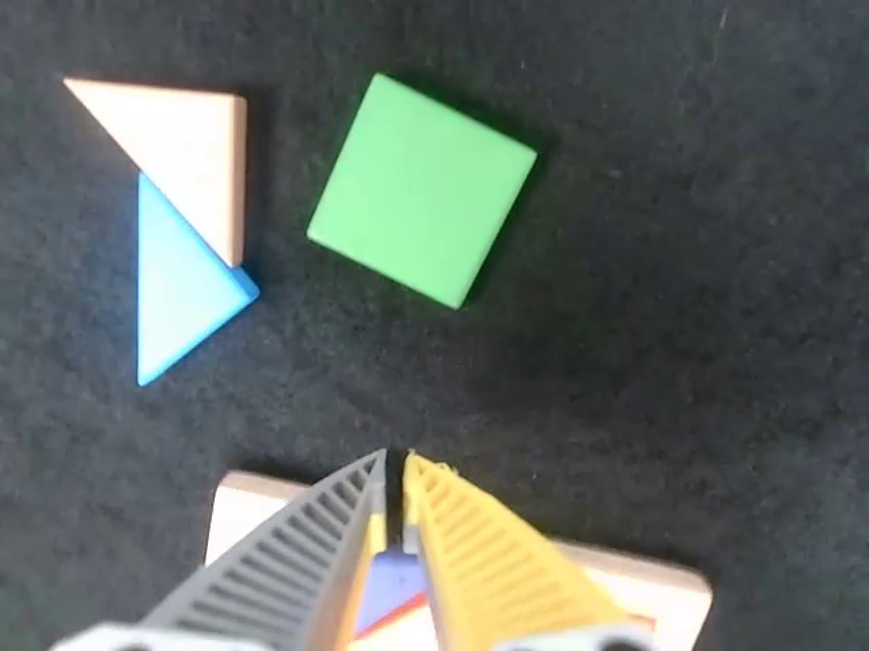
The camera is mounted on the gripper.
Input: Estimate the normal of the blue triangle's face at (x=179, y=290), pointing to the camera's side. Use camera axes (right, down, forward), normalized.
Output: (-0.06, 0.41, -0.91)
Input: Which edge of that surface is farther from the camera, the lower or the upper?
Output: Lower.
